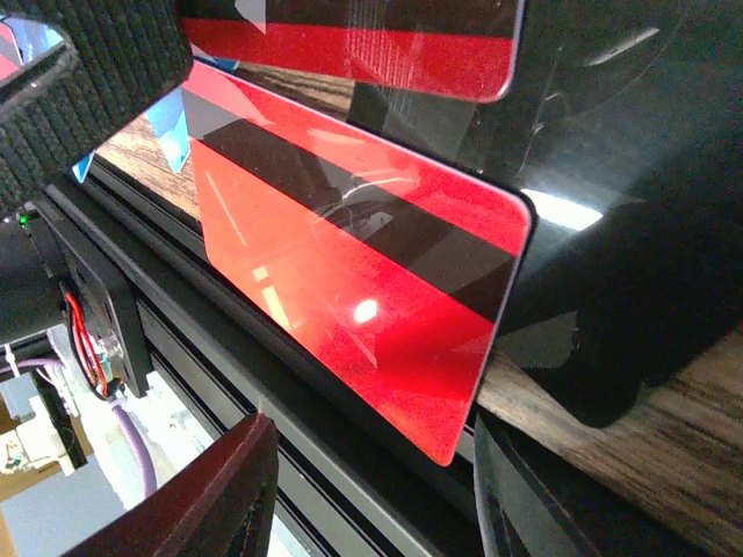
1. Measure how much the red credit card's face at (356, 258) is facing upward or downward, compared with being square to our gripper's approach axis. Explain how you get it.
Normal (right, down, forward): [-0.70, 0.36, -0.62]
Fingers: [0.01, -0.42, 0.91]
Result: 5° downward
